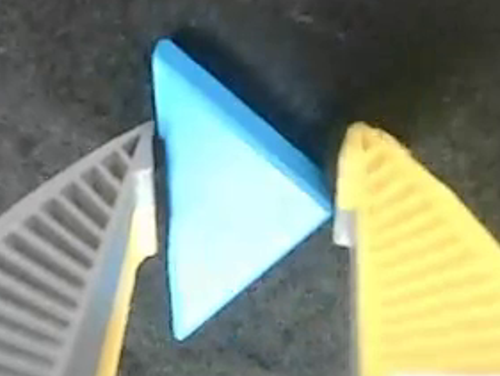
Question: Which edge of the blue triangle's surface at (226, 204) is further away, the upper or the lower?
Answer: the lower edge

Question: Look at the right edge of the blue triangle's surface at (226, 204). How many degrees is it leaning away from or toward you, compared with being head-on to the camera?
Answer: toward me by 4°

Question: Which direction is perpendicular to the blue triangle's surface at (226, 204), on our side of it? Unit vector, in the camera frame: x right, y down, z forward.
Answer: x=-0.03, y=0.56, z=-0.83

